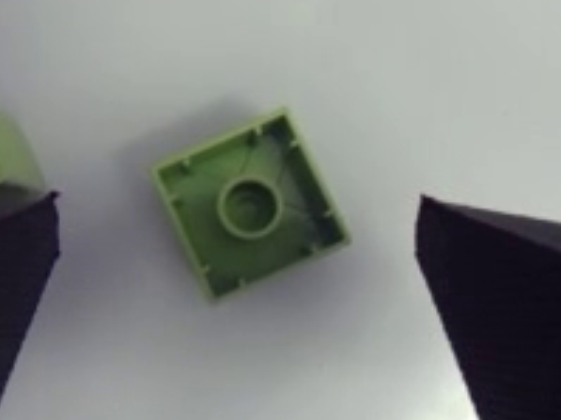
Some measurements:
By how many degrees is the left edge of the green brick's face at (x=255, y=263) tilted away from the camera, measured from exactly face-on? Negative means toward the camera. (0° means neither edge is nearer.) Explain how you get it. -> Normal (right, down, forward): (0.09, -0.18, -0.98)
Result: -3
